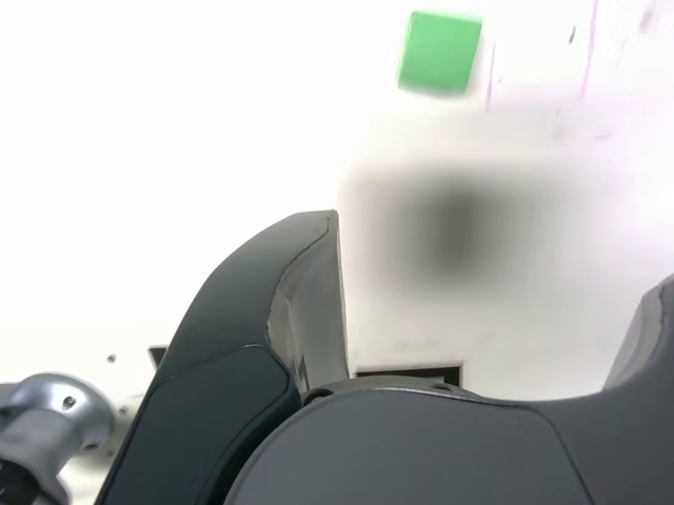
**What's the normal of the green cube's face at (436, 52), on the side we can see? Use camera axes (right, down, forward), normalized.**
(-0.07, 0.39, -0.92)

